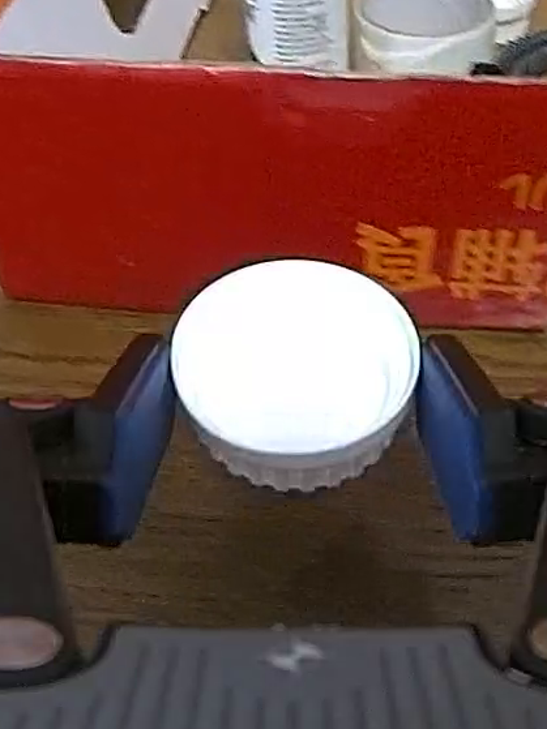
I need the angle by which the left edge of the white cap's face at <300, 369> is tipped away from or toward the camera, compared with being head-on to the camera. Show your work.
Normal (right, down, forward): (-0.07, -0.67, -0.74)
Result: Away by 4 degrees.

